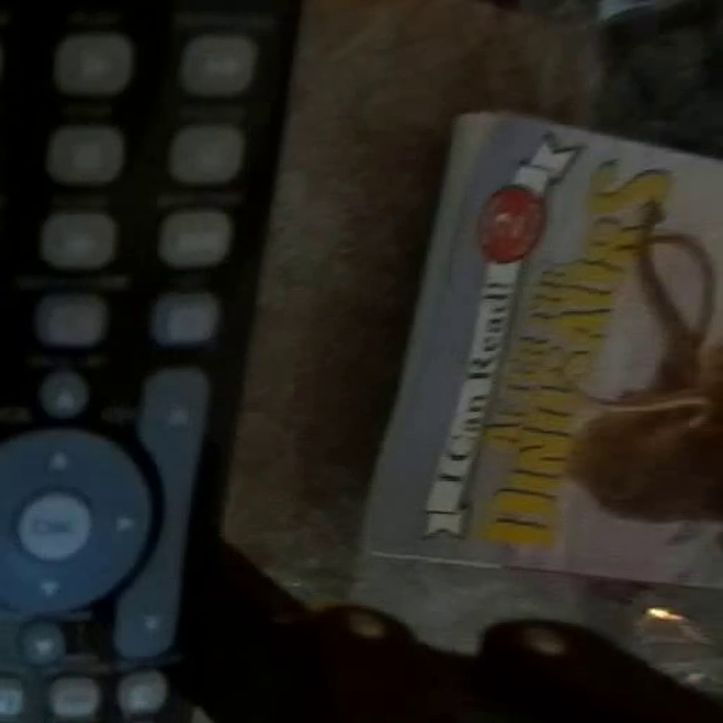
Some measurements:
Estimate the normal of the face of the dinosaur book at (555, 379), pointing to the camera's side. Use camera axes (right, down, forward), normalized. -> [0.61, 0.18, -0.77]
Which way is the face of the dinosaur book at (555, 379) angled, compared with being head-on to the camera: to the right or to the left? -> Right
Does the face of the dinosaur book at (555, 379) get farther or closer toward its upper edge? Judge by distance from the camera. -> Closer
